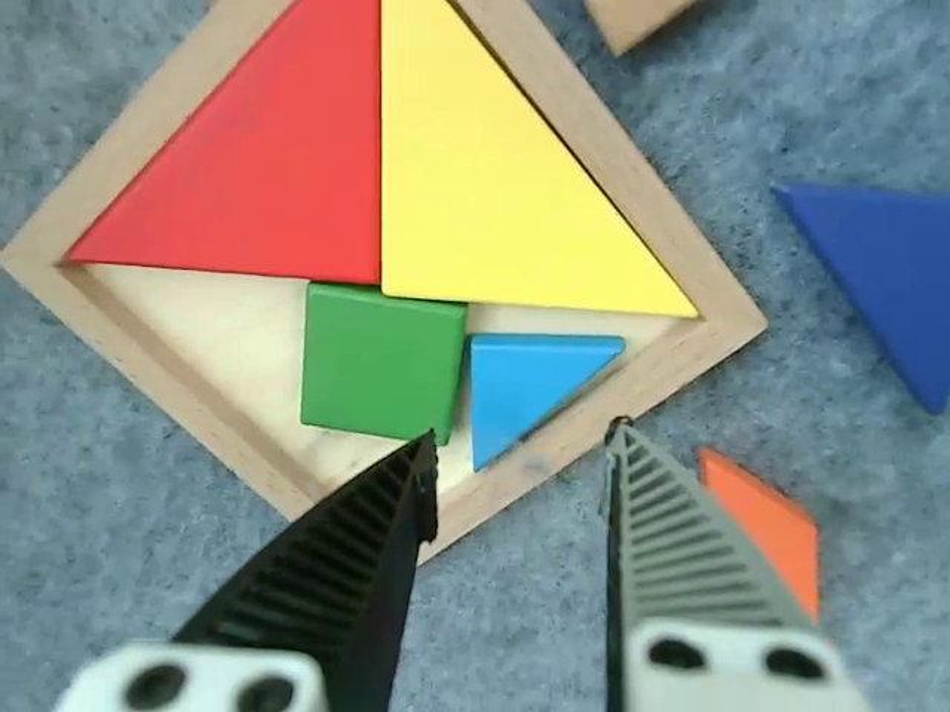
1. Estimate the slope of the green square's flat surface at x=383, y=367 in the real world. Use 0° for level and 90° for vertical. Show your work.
Normal (right, down, forward): [-0.06, 0.39, -0.92]
Up: [-0.06, 0.38, -0.92]
Result: 1 degree
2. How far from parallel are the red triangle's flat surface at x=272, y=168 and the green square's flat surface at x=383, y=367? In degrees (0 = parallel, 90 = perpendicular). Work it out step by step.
Normal (right, down, forward): [-0.08, 0.38, -0.92]
Other normal: [-0.06, 0.39, -0.92]
Result: 2 degrees
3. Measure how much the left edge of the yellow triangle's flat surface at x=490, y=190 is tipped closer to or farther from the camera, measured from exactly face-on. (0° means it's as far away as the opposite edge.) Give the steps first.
Normal (right, down, forward): [-0.05, 0.37, -0.93]
Result: farther by 1 degree
